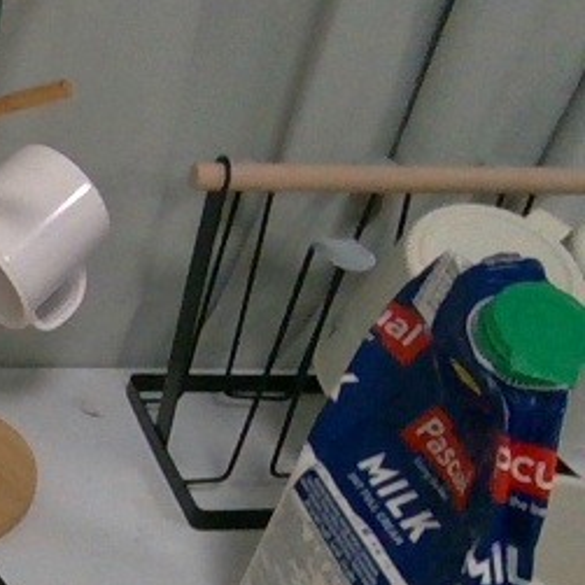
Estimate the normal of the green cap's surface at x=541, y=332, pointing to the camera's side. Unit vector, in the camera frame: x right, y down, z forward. [0.16, -0.55, -0.82]
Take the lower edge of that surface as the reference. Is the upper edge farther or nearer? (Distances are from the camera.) farther
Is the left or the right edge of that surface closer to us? the left edge
